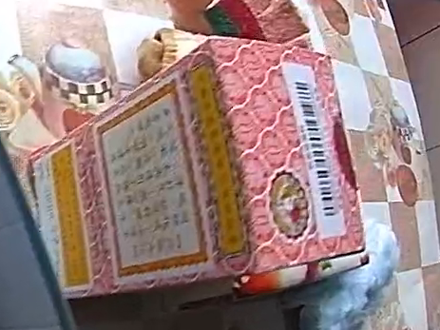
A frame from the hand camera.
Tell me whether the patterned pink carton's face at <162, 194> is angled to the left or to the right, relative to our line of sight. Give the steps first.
Normal (right, down, forward): (-0.69, 0.03, -0.72)
Result: left
